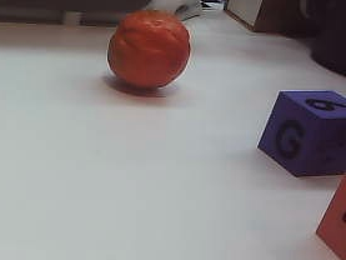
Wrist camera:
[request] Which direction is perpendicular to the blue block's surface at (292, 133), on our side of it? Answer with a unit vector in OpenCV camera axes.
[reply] (-0.86, 0.01, -0.52)
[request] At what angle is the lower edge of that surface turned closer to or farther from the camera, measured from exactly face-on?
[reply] 1 degree farther
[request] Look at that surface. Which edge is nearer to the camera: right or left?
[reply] right
